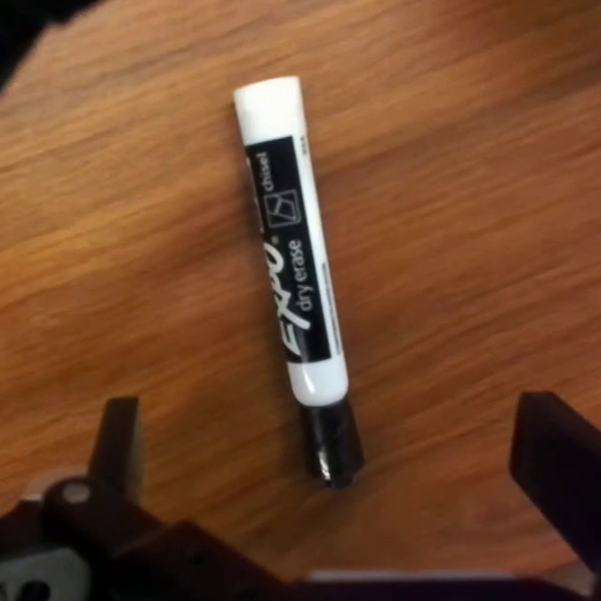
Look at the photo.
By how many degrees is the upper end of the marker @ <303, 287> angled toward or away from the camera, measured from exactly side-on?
Toward by 12 degrees.

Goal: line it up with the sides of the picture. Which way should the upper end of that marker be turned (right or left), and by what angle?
Turn it right by 10 degrees.

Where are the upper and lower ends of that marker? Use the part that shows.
<267, 79> and <338, 488>

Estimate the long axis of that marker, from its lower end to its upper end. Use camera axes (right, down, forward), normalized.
[-0.17, -0.96, -0.21]

